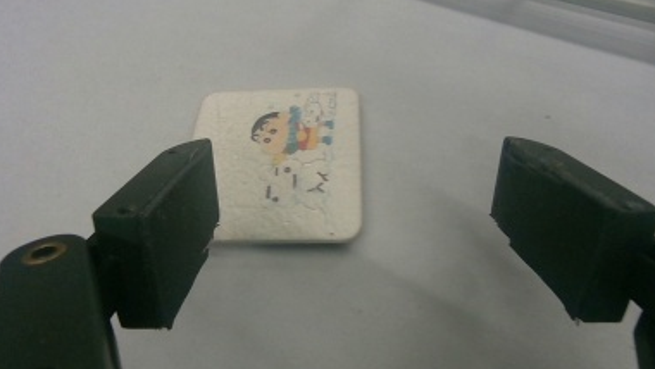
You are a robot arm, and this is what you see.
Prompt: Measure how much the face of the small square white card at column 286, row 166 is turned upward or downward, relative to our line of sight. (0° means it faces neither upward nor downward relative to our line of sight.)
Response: up by 30 degrees

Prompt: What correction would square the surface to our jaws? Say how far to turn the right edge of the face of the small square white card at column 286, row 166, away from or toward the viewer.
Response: turn it away from the viewer by 5 degrees

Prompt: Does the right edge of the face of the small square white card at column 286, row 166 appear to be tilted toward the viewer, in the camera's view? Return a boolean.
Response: true

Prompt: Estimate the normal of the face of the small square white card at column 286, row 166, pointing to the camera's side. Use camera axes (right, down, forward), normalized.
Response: x=-0.08, y=-0.44, z=-0.89

